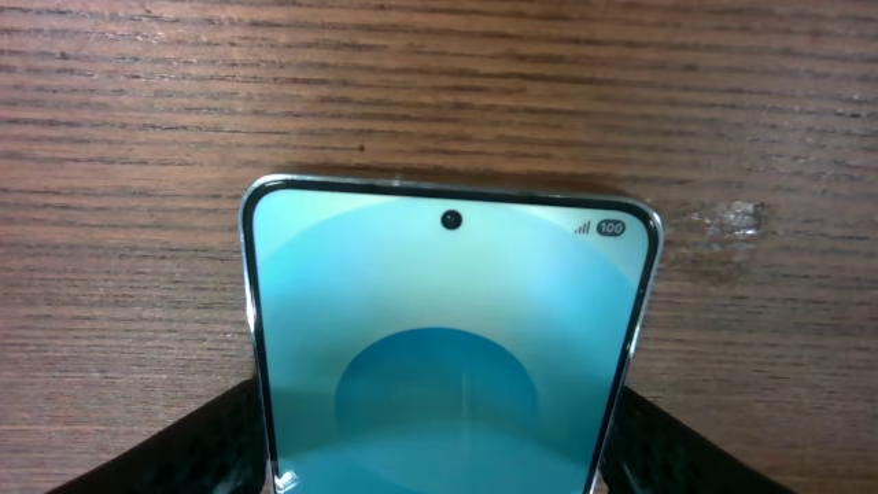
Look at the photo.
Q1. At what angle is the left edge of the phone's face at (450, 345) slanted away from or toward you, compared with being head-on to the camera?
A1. Toward me by 3 degrees

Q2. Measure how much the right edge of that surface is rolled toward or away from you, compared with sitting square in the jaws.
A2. Away from me by 1 degree

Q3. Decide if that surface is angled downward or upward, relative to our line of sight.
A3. Downward

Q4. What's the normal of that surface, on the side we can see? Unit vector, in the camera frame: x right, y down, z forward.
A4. (0.02, 0.33, -0.94)

